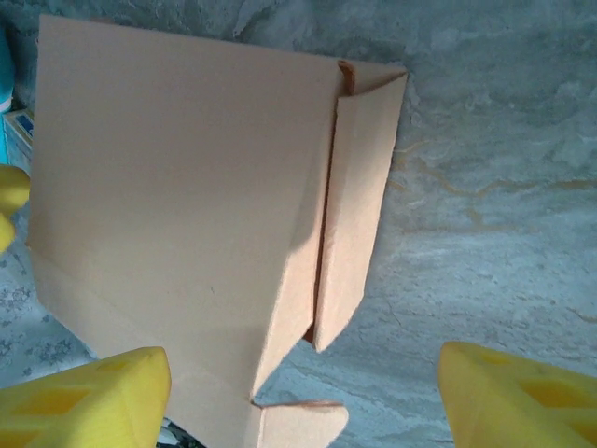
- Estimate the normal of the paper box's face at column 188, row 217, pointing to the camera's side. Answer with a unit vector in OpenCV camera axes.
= [-0.50, 0.12, -0.86]
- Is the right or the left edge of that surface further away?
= left
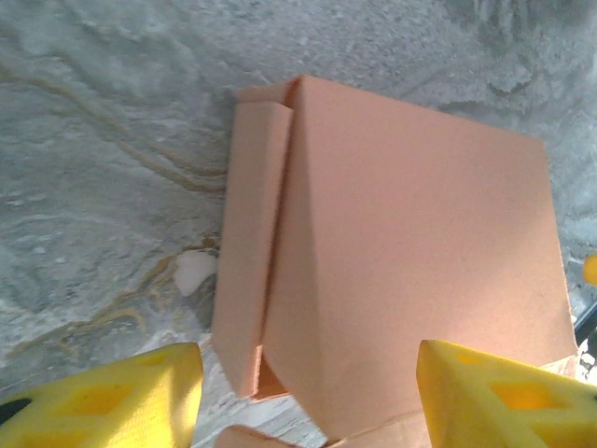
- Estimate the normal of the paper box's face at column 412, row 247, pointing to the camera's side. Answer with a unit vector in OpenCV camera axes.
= [0.49, -0.13, -0.86]
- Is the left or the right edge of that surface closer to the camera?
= left
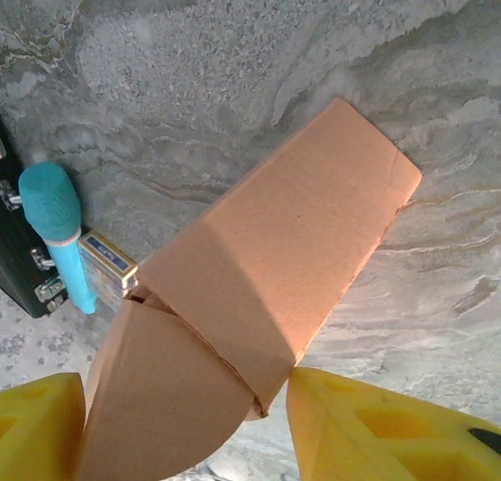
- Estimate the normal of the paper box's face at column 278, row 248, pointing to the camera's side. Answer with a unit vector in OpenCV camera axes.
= [0.45, -0.38, -0.81]
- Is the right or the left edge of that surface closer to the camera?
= left
